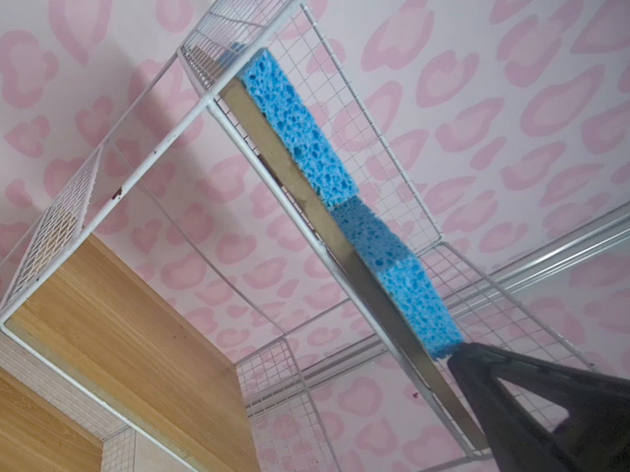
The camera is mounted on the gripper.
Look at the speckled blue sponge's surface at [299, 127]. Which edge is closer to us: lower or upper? Upper
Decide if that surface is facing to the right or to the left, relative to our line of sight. Right
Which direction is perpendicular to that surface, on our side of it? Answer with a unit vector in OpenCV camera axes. [0.35, 0.37, -0.86]
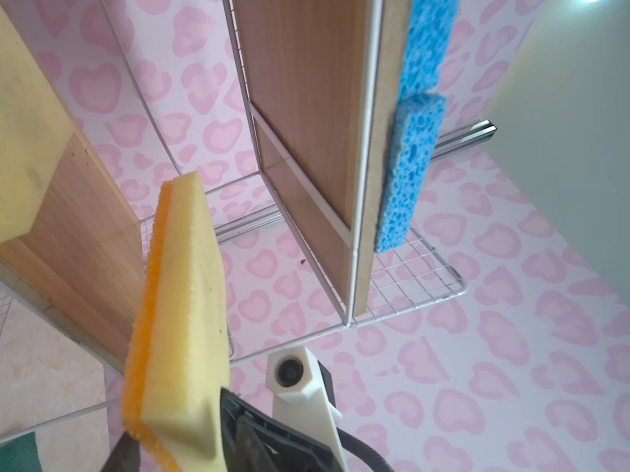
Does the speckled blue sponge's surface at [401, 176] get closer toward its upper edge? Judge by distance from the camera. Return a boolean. True
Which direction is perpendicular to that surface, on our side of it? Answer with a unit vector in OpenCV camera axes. [0.42, 0.69, -0.60]
